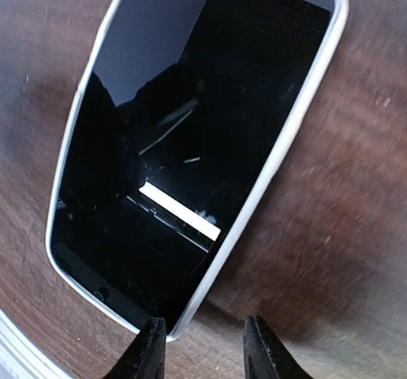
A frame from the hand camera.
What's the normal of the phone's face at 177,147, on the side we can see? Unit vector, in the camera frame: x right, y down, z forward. x=-0.31, y=0.19, z=-0.93
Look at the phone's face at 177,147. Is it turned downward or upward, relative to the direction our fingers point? Up.
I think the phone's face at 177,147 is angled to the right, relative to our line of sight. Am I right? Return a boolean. False
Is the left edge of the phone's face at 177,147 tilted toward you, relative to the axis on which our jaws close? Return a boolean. False
